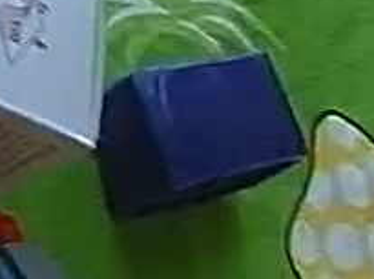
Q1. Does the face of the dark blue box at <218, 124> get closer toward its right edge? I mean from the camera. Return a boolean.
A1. false

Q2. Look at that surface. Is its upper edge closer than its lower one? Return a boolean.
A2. false

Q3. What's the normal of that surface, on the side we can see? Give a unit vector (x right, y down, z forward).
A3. (0.60, -0.37, -0.71)

